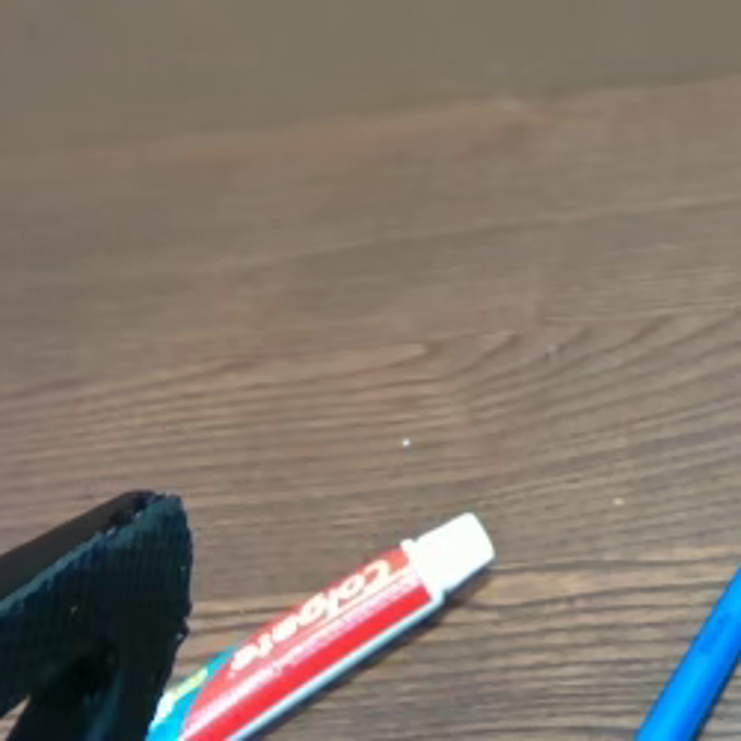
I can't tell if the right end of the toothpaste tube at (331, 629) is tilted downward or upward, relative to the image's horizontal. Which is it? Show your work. Ends: right (488, 538); left (148, 736)
Result: Up.
